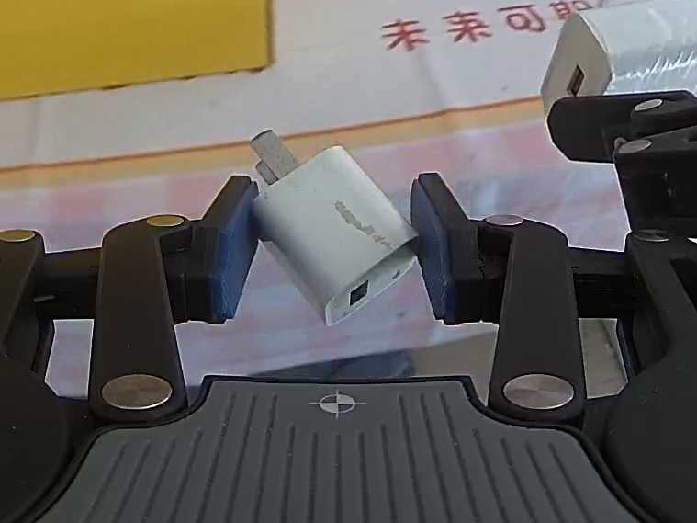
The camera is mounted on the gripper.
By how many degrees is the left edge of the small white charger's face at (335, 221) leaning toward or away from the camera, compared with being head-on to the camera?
Away by 1°
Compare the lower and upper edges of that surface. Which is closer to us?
Lower
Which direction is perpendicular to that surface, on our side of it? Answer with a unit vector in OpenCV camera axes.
x=0.00, y=-0.34, z=-0.94
